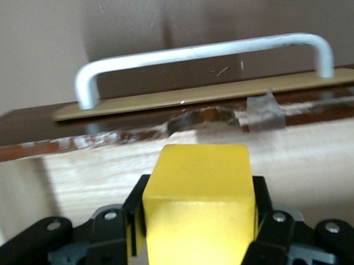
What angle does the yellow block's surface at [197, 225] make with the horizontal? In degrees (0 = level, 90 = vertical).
3°.
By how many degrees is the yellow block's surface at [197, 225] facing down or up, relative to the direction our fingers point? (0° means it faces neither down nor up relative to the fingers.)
10° down.
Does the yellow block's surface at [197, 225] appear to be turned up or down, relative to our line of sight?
Down.
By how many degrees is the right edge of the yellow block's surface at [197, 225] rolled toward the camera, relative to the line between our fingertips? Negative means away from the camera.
2
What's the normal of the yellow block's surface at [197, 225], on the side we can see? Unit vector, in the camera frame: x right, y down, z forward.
[-0.17, 0.42, -0.89]
